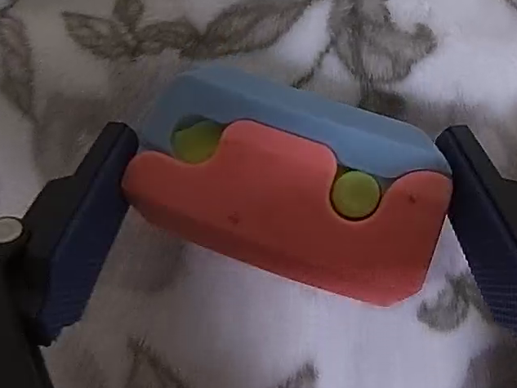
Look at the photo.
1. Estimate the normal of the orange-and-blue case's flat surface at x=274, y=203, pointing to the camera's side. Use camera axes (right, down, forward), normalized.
x=-0.05, y=-0.05, z=-1.00
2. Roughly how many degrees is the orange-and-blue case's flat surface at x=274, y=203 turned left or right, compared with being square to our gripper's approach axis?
1 degree left
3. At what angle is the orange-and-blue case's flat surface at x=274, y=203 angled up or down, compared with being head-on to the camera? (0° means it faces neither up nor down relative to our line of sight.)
2 degrees up
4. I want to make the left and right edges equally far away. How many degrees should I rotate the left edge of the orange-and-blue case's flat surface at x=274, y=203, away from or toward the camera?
Turn it 1 degree toward the camera
